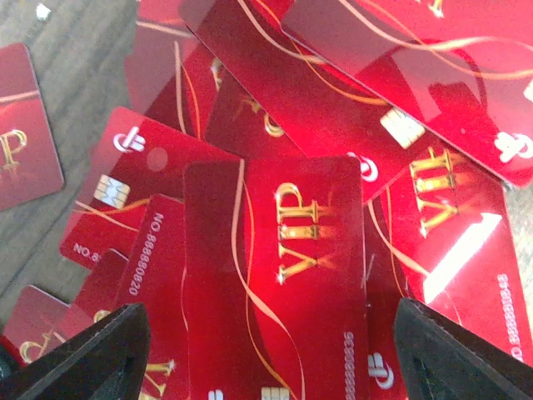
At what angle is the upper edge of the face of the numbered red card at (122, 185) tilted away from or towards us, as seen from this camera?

4° away.

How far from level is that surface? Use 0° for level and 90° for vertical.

2°.

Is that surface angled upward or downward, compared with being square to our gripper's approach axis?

Up.

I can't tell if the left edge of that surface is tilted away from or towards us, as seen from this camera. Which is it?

Away.

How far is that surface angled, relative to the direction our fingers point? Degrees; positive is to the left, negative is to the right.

8

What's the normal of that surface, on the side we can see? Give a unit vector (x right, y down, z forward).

[-0.14, -0.01, -0.99]

